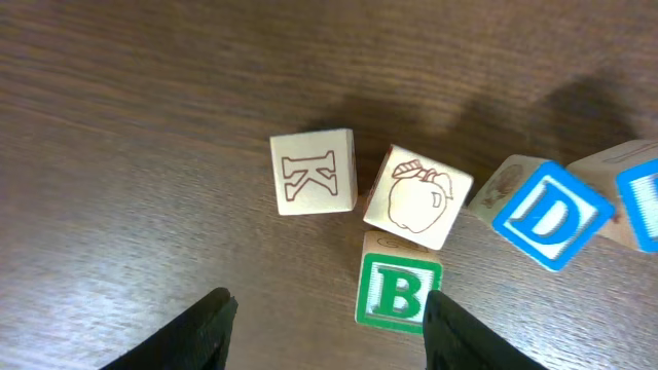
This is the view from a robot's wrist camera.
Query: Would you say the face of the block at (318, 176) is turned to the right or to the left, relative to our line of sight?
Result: Left.
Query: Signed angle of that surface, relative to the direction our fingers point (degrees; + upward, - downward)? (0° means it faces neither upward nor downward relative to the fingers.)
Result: 17
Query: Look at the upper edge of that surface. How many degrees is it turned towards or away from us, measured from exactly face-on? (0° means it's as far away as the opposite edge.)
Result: Towards by 6 degrees.
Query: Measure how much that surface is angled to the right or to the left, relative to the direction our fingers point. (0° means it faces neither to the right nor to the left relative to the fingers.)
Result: Left by 9 degrees.
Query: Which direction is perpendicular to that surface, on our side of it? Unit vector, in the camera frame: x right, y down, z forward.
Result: (-0.15, 0.14, -0.98)
